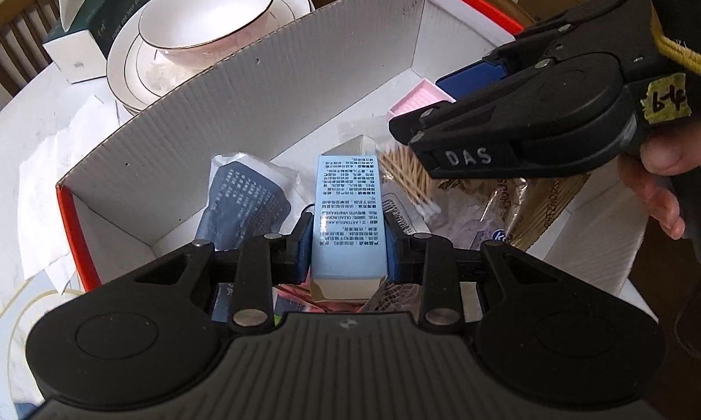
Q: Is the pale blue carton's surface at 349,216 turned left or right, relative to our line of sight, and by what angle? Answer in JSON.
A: {"direction": "left", "degrees": 2}
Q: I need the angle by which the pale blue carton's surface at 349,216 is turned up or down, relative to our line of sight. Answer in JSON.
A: {"direction": "up", "degrees": 30}
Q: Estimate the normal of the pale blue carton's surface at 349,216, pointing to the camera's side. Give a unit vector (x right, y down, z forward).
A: [-0.03, -0.52, -0.85]
